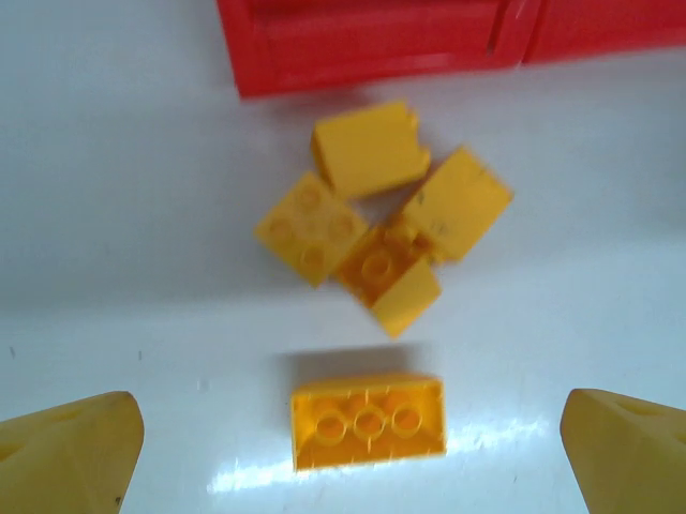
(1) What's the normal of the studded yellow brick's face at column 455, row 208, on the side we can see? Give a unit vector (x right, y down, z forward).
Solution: (0.15, -0.03, -0.99)
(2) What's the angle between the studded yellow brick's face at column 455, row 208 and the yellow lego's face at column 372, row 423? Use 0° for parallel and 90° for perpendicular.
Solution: 6 degrees.
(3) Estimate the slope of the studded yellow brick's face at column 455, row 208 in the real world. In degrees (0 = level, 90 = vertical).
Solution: 1 degree.
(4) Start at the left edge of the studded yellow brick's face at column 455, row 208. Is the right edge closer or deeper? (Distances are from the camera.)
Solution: Deeper.
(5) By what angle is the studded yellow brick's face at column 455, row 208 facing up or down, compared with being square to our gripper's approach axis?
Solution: Up by 27 degrees.
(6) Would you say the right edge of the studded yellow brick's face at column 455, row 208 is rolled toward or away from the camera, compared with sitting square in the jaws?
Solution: Away.
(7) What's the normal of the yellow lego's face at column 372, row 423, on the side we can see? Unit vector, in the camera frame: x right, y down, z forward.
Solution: (0.09, -0.12, -0.99)
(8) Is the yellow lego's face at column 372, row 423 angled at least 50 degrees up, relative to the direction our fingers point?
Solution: No.
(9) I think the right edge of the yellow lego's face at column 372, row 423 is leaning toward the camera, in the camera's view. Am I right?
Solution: No.
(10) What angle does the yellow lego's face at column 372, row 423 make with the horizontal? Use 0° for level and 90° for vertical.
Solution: 5 degrees.
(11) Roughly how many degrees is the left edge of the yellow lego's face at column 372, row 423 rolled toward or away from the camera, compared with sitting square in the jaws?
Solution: Toward by 6 degrees.
